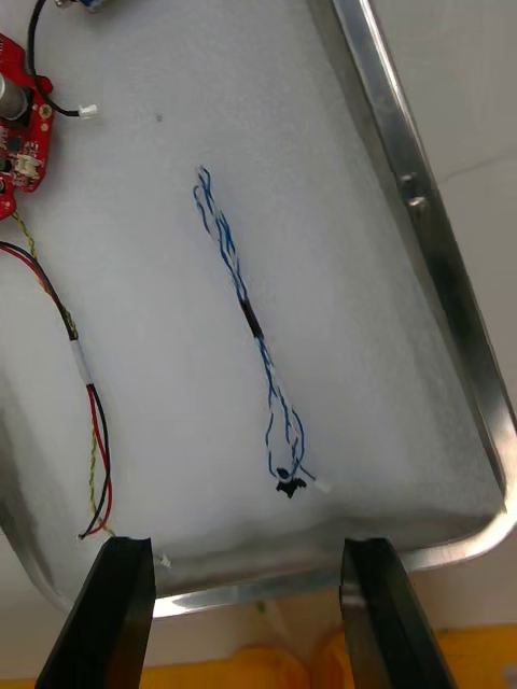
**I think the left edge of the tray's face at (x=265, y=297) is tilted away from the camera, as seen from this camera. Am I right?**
Yep

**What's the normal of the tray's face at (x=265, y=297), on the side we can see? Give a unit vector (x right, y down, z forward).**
x=-0.18, y=0.21, z=-0.96

